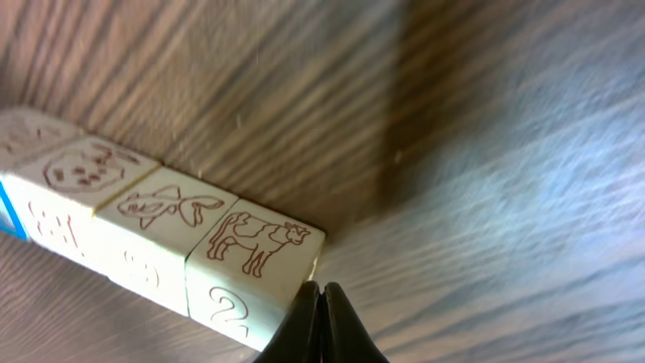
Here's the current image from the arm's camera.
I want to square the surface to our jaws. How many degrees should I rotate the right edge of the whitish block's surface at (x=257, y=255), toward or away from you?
turn it 10° toward me
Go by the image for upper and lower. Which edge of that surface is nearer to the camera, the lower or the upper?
lower
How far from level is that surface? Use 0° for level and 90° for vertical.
83°
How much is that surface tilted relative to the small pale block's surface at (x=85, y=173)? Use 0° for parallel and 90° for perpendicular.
0°
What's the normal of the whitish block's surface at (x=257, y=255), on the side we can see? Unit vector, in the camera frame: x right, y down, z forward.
(0.19, -0.72, -0.67)
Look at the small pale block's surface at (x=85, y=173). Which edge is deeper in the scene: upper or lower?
upper
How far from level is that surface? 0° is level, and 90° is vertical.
83°
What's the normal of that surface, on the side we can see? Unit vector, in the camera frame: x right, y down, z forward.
(0.19, -0.72, -0.66)
